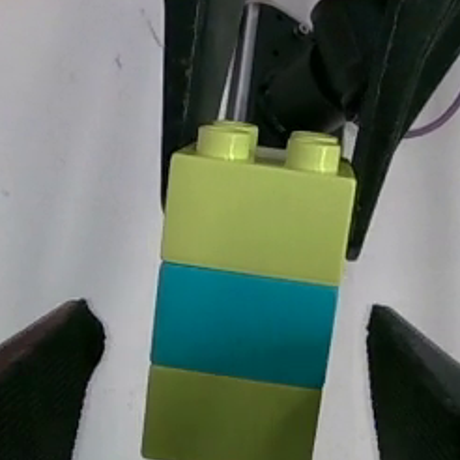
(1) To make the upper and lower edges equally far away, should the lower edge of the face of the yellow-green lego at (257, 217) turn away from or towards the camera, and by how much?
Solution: turn it towards the camera by 6°
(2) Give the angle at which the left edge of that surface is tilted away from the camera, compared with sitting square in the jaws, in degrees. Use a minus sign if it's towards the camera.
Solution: 4
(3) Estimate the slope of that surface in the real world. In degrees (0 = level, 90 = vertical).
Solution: 52°
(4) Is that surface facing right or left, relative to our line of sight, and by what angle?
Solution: left by 4°
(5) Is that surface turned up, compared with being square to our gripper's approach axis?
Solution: yes
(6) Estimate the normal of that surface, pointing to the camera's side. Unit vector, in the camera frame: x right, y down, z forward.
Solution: (-0.11, 0.13, -0.99)
